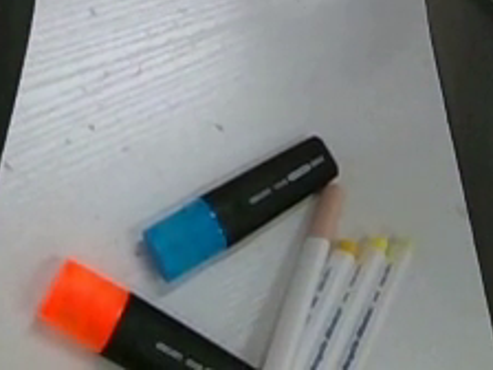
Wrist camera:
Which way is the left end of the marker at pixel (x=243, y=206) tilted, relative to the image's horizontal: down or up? down
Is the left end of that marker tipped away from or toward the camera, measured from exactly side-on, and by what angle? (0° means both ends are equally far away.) 23° toward the camera
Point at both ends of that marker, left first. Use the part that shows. (x=151, y=259) and (x=330, y=155)
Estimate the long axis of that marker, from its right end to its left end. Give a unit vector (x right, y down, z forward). [-0.81, 0.43, -0.39]
